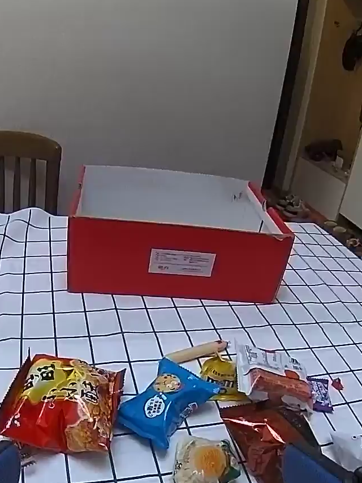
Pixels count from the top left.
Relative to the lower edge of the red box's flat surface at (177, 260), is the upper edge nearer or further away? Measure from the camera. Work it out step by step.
Normal (right, down, forward): [0.12, 0.51, -0.85]
Result: Nearer.
